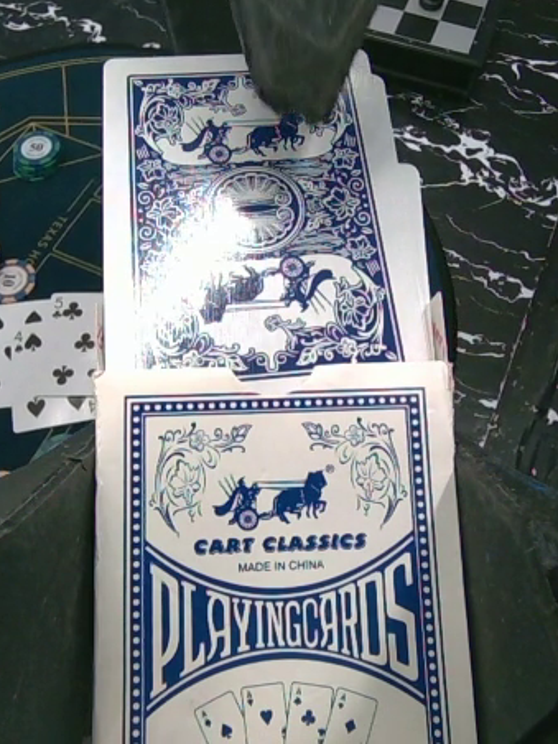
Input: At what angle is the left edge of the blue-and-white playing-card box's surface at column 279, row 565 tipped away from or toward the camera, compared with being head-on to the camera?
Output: 0 degrees
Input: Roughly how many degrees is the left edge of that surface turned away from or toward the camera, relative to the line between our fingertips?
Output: 0 degrees
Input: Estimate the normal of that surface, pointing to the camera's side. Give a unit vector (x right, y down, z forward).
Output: x=0.00, y=-0.22, z=-0.97
